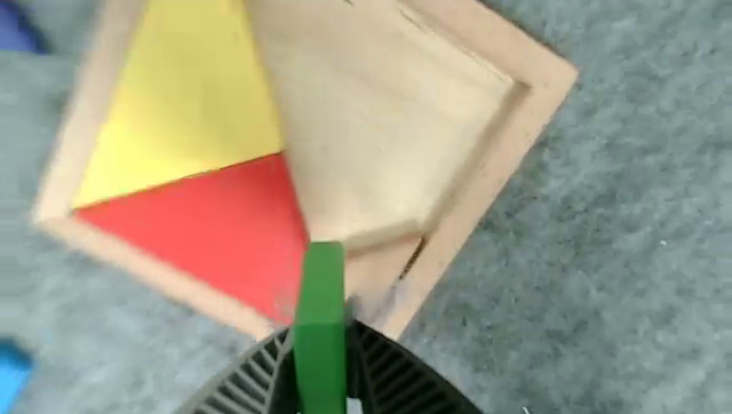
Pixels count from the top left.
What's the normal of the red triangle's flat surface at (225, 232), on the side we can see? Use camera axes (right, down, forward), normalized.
x=0.02, y=0.29, z=-0.96
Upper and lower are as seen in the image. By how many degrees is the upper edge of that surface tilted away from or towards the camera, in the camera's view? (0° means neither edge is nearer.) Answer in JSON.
{"direction": "towards", "degrees": 20}
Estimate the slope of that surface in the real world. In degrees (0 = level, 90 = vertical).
2°.
